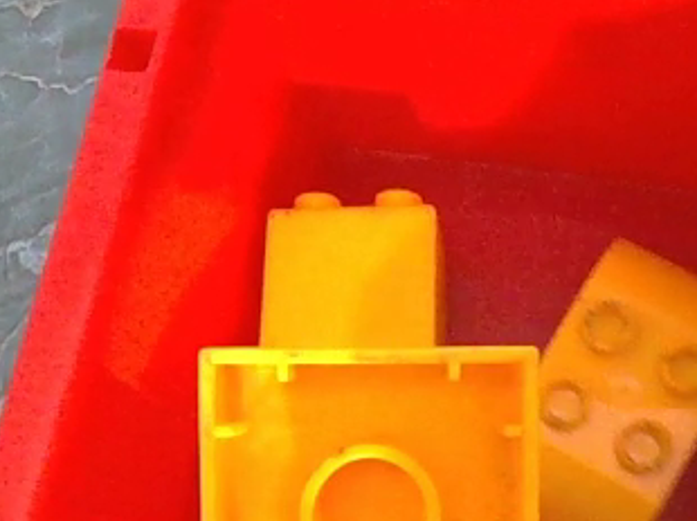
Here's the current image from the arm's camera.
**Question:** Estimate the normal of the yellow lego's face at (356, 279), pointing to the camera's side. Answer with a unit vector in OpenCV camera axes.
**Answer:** x=-0.10, y=-0.34, z=-0.93

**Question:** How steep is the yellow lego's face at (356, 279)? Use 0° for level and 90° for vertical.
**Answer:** 6 degrees

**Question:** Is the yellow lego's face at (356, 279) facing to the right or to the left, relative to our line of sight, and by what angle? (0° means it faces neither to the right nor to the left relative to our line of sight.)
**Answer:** to the left by 5 degrees

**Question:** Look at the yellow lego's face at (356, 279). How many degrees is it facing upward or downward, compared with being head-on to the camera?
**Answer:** upward by 19 degrees

